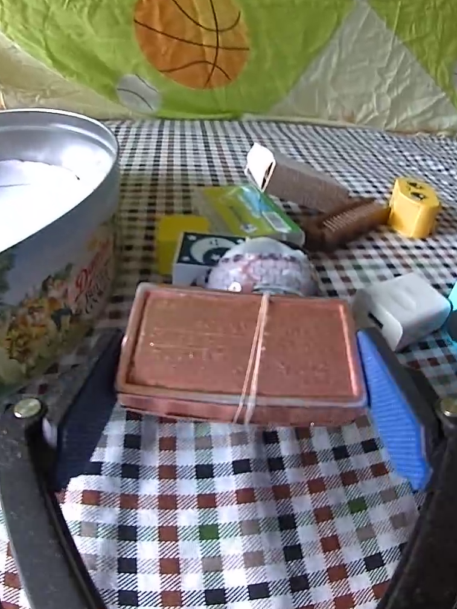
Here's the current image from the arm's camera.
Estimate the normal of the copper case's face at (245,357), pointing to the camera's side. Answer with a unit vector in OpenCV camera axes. (0.03, -0.61, -0.79)
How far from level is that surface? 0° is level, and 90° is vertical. 10°
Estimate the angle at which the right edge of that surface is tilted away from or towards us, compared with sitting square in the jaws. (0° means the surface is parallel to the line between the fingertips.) 2° away from us
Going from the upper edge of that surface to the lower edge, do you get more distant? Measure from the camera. No
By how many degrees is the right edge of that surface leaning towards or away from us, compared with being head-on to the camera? 4° away from us
